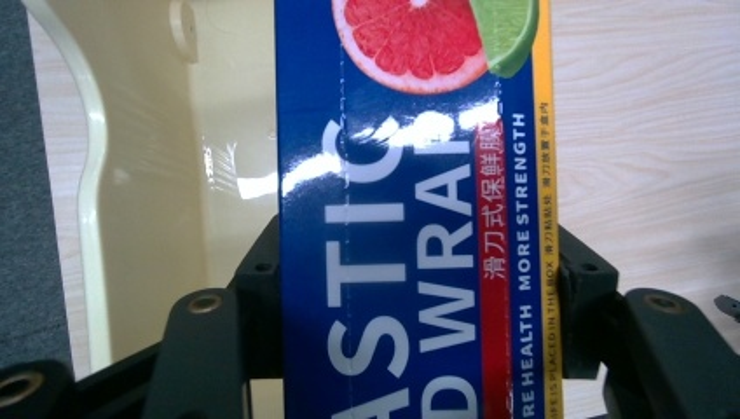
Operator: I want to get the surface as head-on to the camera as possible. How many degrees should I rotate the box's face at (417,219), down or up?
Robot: turn it 2° up
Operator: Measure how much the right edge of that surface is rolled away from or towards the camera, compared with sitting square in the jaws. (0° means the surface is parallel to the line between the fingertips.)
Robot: 2° away from the camera
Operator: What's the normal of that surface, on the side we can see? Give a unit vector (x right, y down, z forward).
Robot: [0.03, 0.00, -1.00]
